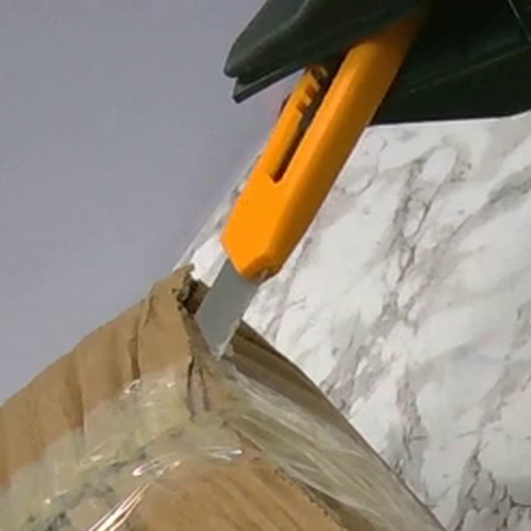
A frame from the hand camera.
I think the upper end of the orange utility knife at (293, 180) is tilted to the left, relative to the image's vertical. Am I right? No.
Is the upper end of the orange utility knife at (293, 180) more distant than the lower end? Yes.
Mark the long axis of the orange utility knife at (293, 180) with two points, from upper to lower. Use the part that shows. (398, 1) and (198, 342)
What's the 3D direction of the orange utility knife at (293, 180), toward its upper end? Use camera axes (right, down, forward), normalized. (0.52, -0.84, 0.15)
